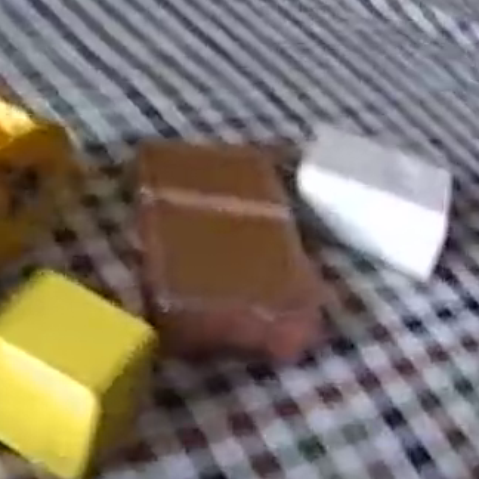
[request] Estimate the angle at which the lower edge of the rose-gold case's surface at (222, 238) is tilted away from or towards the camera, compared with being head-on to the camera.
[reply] Towards by 52°
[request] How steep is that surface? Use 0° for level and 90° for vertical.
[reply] 1°
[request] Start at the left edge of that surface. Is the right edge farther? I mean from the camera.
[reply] Yes
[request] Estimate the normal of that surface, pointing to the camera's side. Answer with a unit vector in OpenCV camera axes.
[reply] (0.23, -0.77, -0.59)
